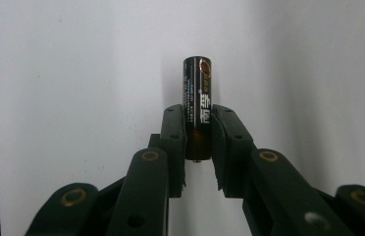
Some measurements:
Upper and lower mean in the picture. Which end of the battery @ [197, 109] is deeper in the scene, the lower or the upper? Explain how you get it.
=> Ends: upper [195, 56]; lower [199, 160]
Axis, lower to upper (right, down, forward): [-0.03, -0.99, 0.12]
Result: the upper end
